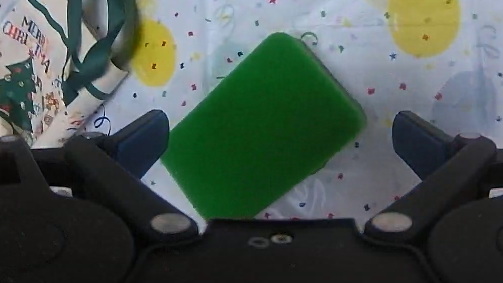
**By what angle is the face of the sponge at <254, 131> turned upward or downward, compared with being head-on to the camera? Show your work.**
Normal (right, down, forward): x=-0.35, y=0.15, z=-0.92
Result: 8° down

